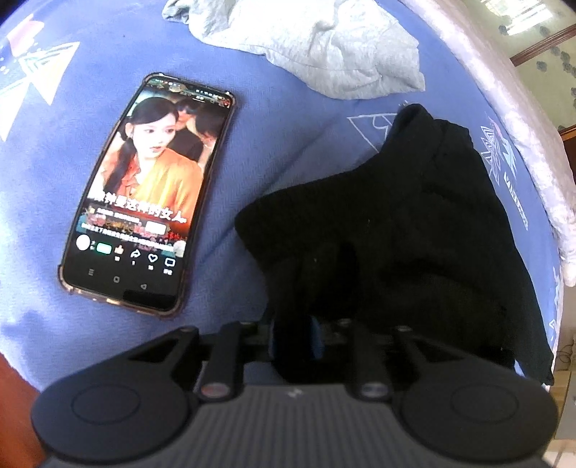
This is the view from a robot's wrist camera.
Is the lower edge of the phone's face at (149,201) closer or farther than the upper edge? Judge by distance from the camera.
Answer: Closer.
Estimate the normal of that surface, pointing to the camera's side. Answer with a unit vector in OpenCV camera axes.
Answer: (0.42, -0.23, -0.88)
